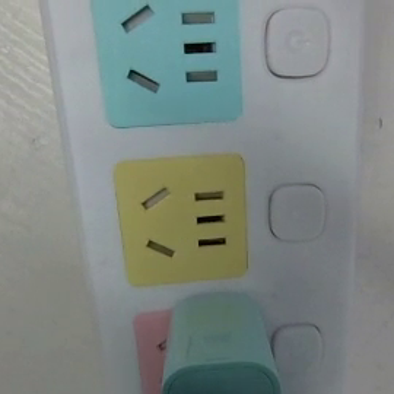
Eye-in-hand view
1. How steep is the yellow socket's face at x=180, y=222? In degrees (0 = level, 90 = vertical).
3°
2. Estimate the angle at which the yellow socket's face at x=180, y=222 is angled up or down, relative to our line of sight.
12° down
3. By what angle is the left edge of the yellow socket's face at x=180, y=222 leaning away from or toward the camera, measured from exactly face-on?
1° toward the camera
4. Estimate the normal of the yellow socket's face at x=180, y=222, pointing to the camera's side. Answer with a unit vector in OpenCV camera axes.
[0.05, 0.16, -0.99]
